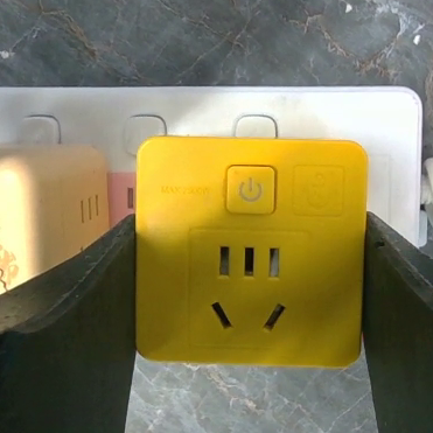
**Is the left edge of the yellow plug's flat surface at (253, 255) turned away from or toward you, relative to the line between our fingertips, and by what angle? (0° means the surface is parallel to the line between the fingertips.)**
Away by 1°

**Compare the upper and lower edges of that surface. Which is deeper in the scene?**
Lower

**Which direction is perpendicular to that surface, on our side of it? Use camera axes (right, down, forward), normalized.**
[-0.10, 0.14, -0.98]

